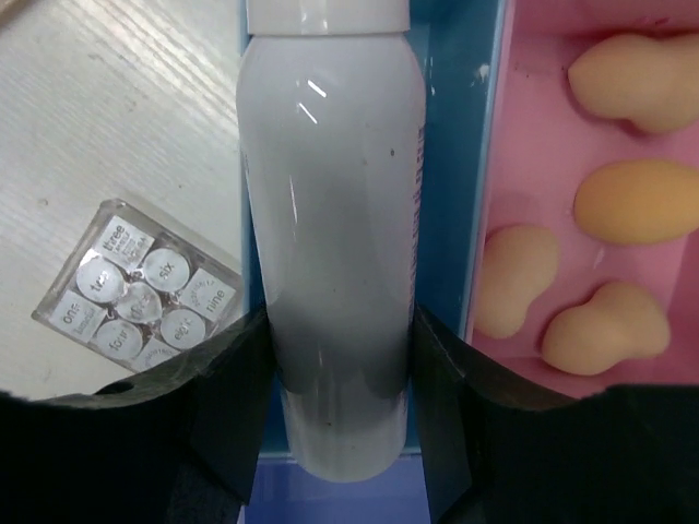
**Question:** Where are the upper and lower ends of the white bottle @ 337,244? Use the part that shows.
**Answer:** 331,0 and 343,480

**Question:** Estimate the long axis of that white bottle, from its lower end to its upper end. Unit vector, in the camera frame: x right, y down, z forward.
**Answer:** x=-0.01, y=-0.88, z=-0.47

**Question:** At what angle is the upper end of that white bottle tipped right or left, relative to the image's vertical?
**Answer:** left by 1°

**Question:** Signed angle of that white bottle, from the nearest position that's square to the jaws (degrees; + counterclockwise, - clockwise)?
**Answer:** 0

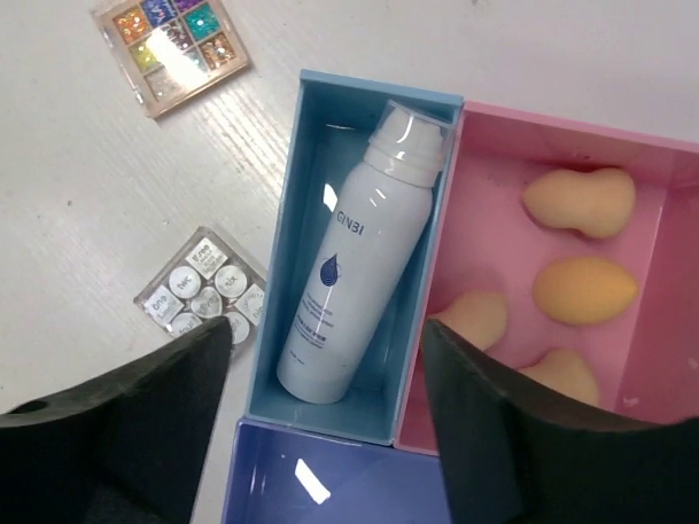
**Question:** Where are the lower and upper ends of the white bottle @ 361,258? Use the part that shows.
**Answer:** 304,401 and 419,111

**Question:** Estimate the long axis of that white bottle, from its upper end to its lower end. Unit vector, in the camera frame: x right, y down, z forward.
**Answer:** x=-0.34, y=0.88, z=0.32

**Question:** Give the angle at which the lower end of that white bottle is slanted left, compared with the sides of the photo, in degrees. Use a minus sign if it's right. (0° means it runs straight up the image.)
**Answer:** 22

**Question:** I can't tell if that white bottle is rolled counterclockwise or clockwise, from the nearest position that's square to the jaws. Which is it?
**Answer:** clockwise

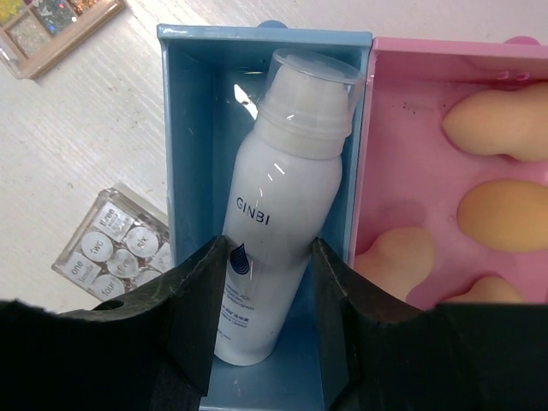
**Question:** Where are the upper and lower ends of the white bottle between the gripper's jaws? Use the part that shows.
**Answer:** 318,54 and 241,366

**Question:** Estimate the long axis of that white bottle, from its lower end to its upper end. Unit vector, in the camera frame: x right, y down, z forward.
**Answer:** x=0.20, y=-0.85, z=-0.48

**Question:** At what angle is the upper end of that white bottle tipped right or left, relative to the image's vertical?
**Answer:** right by 14°

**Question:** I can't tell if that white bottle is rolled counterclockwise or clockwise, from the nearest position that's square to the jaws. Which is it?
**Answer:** clockwise

